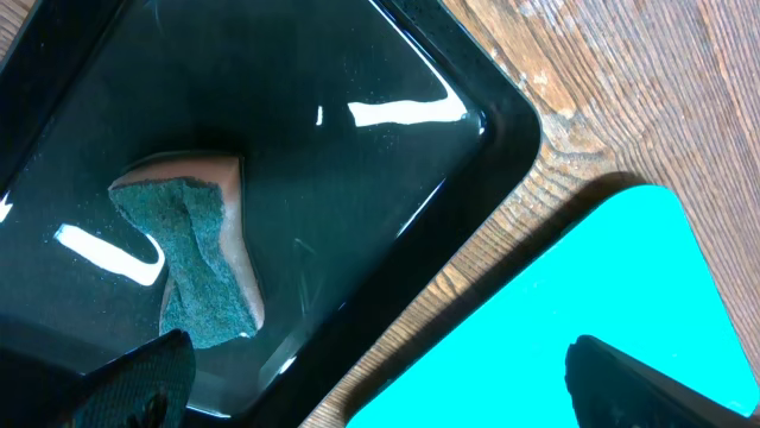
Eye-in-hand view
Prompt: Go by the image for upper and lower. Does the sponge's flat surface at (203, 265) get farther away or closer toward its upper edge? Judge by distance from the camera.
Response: Closer

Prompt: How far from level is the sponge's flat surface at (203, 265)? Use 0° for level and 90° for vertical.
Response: 5°

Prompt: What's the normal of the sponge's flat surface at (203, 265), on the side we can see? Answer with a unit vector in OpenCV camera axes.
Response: (0.29, 0.45, -0.84)

